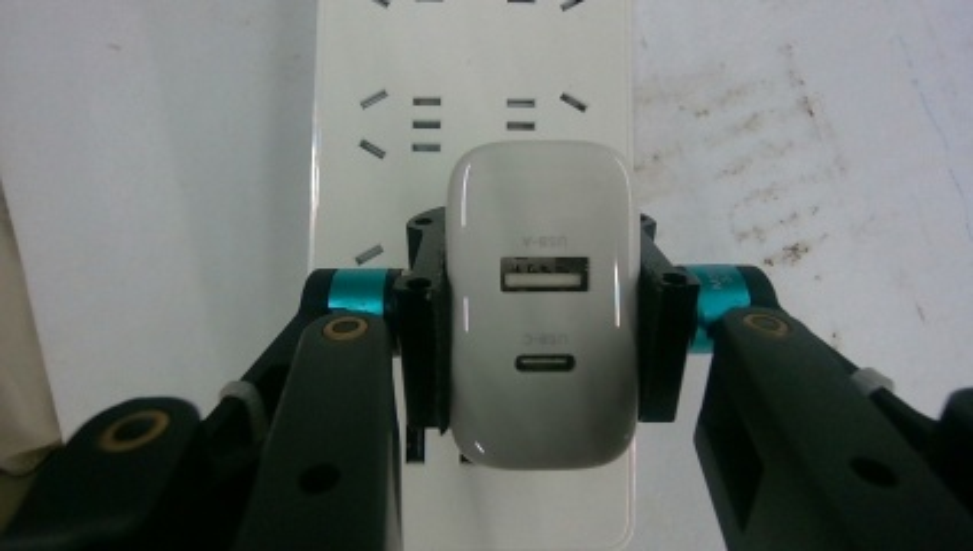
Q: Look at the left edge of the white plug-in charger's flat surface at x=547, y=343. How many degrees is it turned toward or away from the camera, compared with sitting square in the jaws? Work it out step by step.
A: Normal (right, down, forward): (-0.02, 0.02, -1.00)
Line between the fingertips: (1.00, 0.01, 0.01)
Result: Away by 2°
